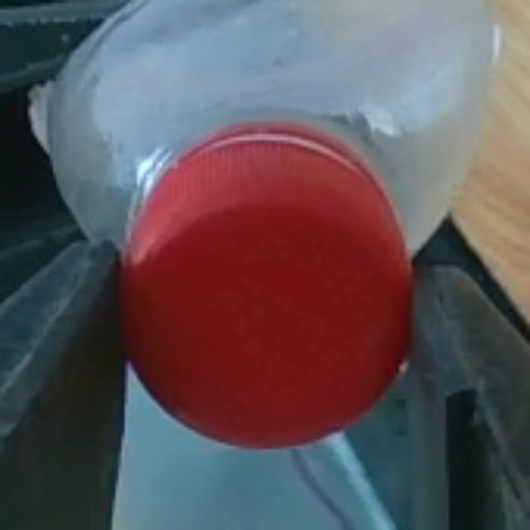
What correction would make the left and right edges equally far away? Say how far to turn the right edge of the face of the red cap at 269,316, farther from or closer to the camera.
0 degrees
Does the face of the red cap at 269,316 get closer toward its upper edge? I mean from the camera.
yes
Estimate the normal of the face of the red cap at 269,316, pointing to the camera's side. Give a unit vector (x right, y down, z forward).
[-0.01, 0.34, -0.94]
